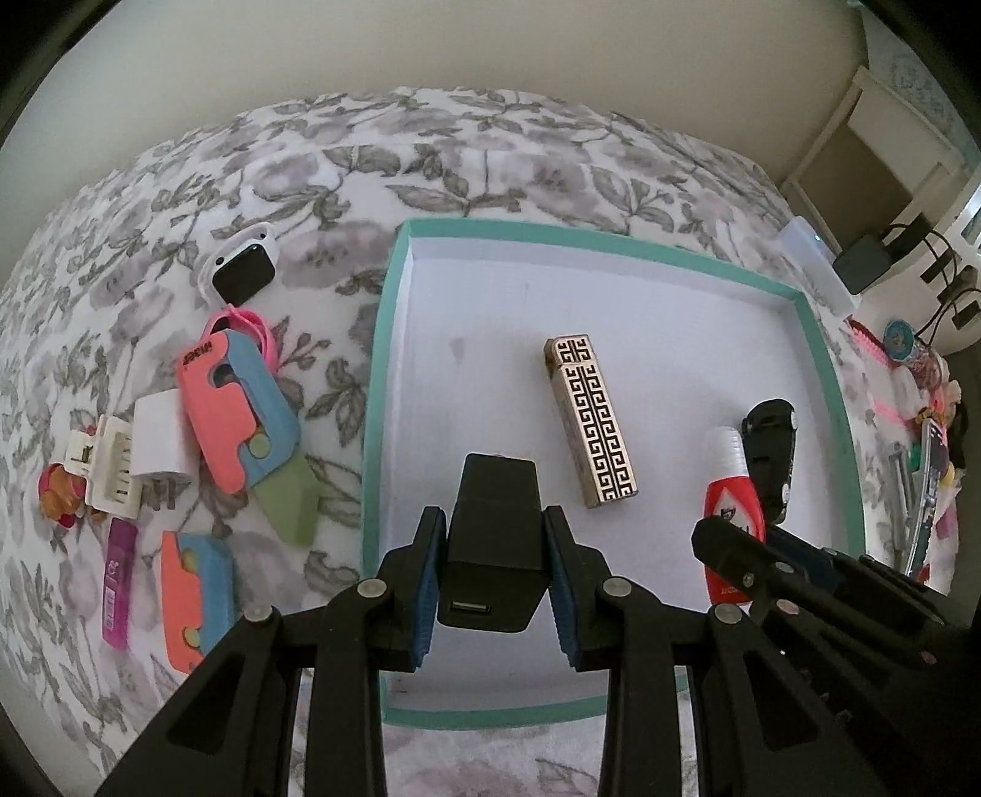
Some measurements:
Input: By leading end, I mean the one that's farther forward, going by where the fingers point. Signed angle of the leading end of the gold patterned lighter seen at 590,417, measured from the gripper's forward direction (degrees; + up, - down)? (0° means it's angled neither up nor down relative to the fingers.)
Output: 58
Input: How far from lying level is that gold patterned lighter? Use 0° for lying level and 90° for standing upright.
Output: 1°.
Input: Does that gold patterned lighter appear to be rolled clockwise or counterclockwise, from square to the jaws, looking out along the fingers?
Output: Counterclockwise.
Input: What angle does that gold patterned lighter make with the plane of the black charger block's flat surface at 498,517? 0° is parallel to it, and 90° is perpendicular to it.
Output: 37°.
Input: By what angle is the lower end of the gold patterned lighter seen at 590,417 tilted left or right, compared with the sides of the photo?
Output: Right by 16°.
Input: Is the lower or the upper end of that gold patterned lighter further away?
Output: Upper.
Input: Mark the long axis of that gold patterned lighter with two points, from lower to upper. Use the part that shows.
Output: 612,503 and 564,333
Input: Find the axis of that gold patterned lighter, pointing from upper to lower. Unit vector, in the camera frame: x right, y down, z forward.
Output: (0.20, 0.92, -0.34)
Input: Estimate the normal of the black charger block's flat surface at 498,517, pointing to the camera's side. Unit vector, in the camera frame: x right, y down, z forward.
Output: (0.09, -0.86, -0.51)
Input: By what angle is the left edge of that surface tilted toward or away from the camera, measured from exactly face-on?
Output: Toward by 8°.
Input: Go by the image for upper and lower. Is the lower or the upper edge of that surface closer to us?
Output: Lower.
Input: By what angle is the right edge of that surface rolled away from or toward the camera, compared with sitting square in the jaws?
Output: Away by 4°.
